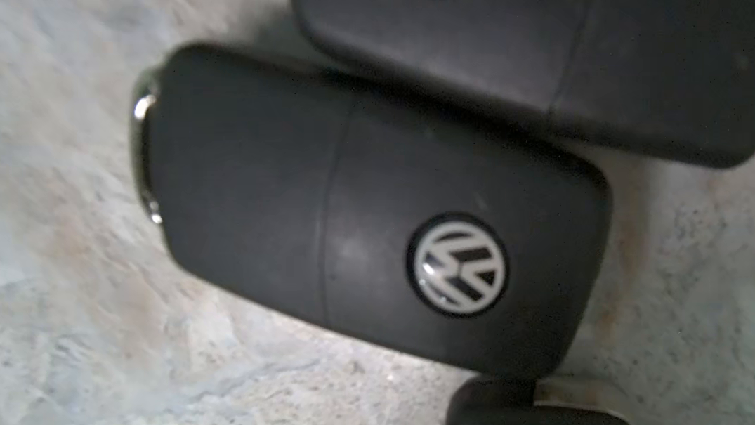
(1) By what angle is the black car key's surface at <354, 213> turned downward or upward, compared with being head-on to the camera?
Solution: 7 degrees downward.
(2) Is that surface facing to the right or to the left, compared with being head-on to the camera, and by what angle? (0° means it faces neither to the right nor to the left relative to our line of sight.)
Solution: 21 degrees to the left.
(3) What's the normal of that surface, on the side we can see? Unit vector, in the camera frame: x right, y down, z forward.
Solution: x=-0.32, y=0.10, z=-0.94
